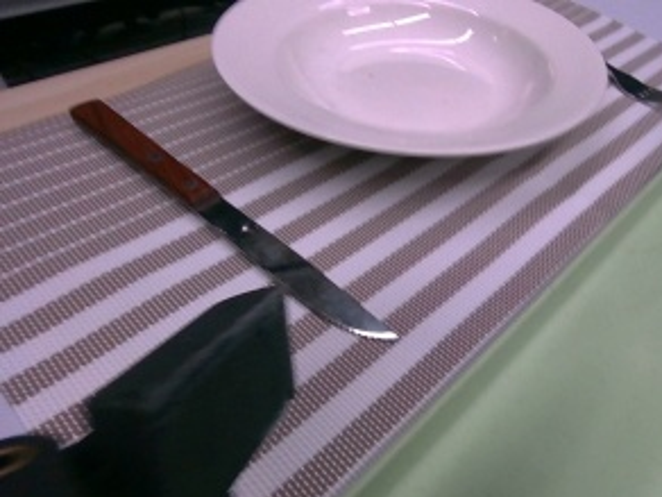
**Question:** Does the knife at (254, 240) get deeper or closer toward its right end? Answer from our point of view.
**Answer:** Closer

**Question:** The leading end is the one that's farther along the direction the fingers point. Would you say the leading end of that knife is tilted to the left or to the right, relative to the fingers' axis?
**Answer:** Left

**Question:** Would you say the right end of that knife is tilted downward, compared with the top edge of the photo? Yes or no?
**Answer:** Yes

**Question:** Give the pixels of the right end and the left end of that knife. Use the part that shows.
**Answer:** (388, 348) and (80, 102)

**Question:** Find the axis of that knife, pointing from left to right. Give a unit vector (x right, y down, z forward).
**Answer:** [0.68, 0.53, -0.50]

